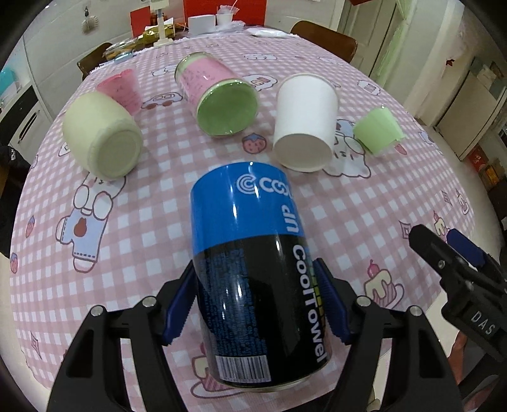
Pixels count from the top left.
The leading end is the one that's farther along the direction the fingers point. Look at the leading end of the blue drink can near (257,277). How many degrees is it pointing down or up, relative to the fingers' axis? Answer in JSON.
{"direction": "up", "degrees": 52}
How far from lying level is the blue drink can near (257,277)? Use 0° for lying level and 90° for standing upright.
4 degrees
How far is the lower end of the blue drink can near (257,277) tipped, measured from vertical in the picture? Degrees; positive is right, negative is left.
10
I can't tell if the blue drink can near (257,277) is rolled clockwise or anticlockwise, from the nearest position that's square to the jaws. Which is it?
anticlockwise
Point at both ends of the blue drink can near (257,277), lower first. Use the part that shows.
(278,389) and (238,163)
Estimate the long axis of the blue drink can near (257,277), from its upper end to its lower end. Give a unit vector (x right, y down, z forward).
(0.17, 0.90, -0.41)
